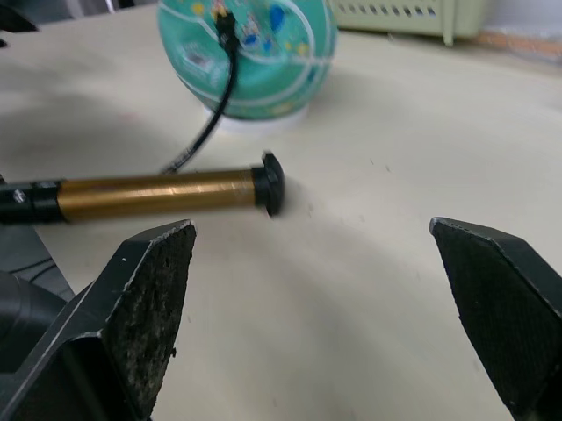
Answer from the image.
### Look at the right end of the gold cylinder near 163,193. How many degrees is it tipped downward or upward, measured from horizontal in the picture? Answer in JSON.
{"direction": "up", "degrees": 6}

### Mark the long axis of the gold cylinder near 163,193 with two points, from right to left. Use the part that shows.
253,184 and 58,204

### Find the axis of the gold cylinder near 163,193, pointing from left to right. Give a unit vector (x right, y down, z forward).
(0.99, -0.11, 0.13)

